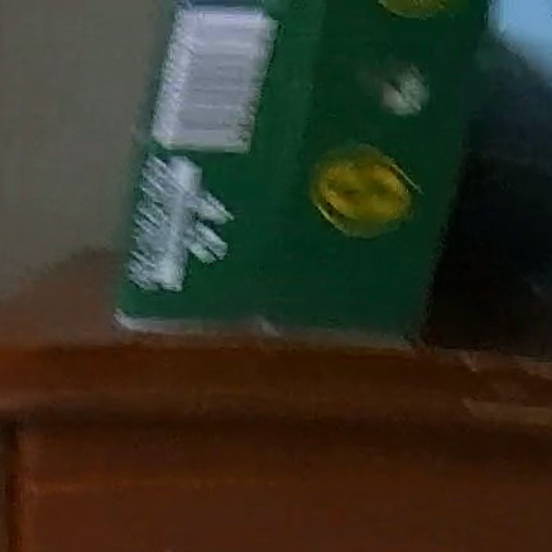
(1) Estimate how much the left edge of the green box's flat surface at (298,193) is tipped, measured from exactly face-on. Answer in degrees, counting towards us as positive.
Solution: -1
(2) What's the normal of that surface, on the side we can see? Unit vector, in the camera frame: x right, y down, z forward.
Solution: (-0.04, 0.11, -0.99)
